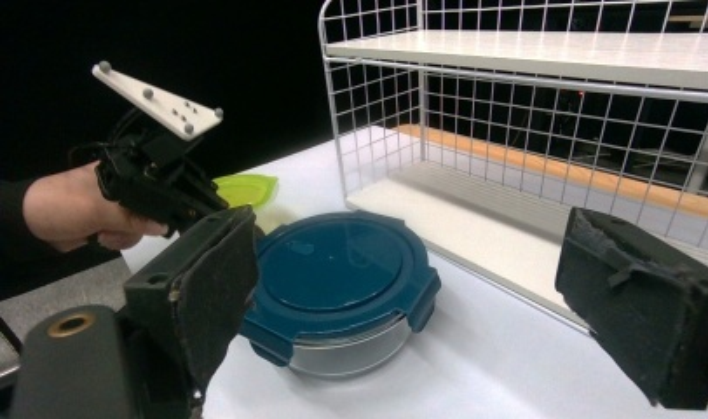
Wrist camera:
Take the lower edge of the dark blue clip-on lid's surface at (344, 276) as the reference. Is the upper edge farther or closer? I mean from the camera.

farther

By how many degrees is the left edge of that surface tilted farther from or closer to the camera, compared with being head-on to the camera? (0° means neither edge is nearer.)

farther from the camera by 5 deg

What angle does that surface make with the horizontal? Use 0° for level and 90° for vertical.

3 deg

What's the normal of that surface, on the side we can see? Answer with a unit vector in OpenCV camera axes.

[-0.05, -0.84, -0.54]

